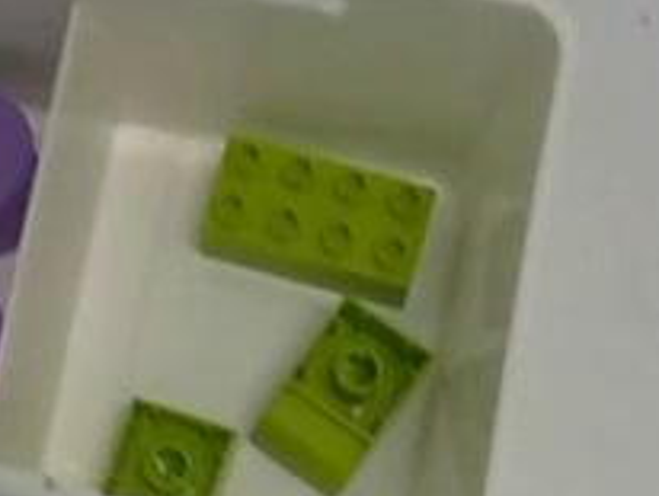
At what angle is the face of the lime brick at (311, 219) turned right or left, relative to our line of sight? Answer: left by 1°
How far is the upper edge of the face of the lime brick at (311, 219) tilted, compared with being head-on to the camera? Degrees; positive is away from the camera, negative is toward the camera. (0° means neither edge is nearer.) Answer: 21
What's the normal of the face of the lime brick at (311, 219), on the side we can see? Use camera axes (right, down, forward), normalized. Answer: [0.00, -0.33, -0.94]
